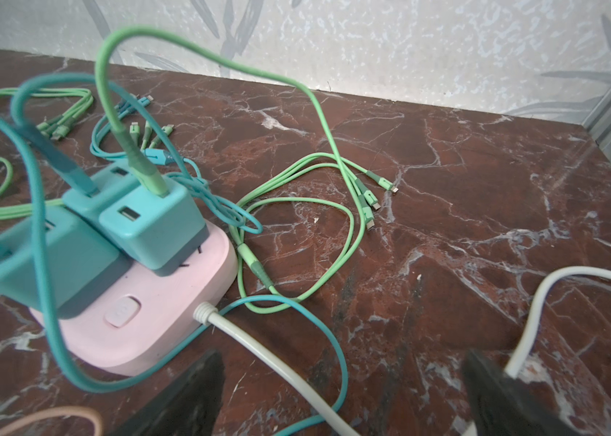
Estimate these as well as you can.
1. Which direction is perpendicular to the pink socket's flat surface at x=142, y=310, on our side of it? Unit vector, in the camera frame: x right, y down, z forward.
(-0.05, -0.62, -0.79)
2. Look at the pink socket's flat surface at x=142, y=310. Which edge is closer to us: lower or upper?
Lower.
